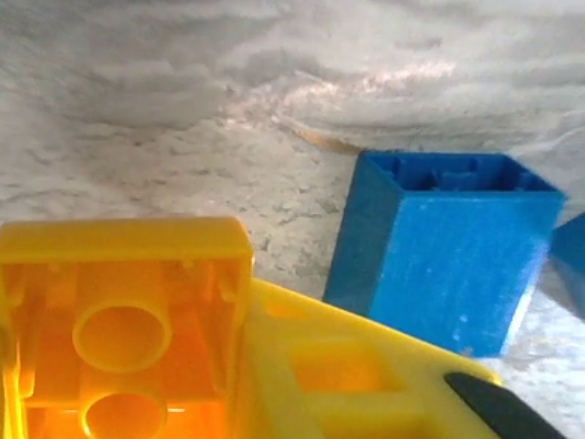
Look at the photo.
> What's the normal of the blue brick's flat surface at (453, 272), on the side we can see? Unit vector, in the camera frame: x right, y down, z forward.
x=0.33, y=0.55, z=-0.77
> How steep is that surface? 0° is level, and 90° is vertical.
0 deg
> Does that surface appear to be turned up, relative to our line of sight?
Nope
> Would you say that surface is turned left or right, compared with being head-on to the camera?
Right
